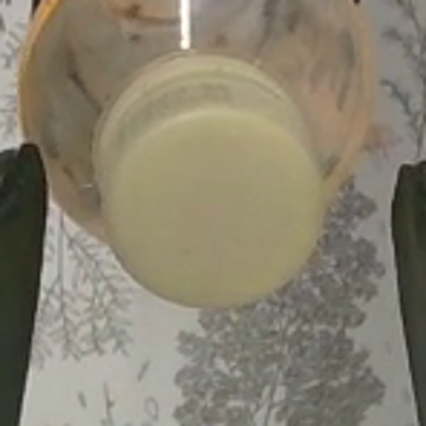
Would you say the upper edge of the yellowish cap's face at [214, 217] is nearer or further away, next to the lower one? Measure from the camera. Nearer.
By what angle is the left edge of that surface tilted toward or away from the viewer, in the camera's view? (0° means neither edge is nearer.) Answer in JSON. {"direction": "toward", "degrees": 3}
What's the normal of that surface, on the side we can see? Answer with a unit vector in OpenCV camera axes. [0.04, 0.45, -0.89]
